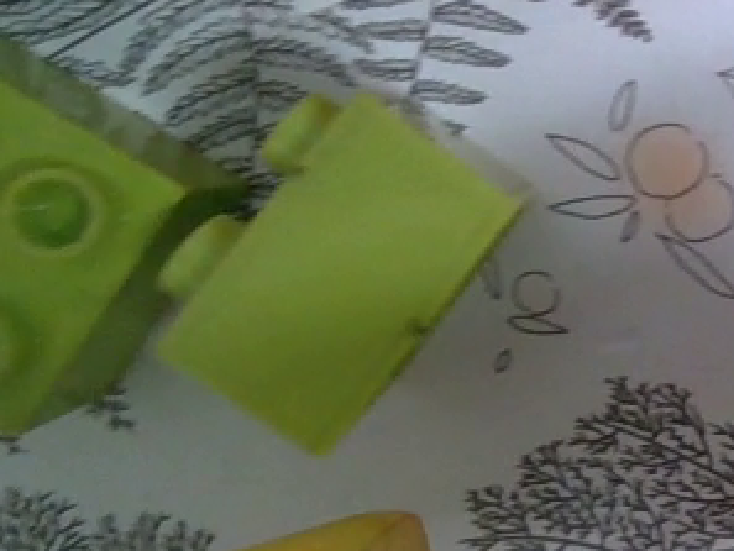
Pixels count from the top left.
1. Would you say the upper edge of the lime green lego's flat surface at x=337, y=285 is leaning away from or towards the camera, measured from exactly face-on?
Towards the camera
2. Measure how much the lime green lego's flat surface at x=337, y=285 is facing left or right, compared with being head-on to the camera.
16 deg left
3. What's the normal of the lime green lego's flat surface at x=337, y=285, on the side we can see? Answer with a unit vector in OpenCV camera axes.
x=-0.24, y=0.13, z=-0.96
